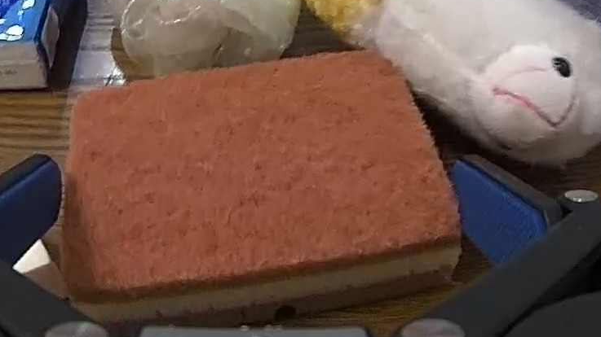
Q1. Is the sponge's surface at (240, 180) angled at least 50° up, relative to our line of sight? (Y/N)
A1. N

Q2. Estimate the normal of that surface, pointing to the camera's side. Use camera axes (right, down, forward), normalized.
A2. [-0.01, -0.59, -0.81]

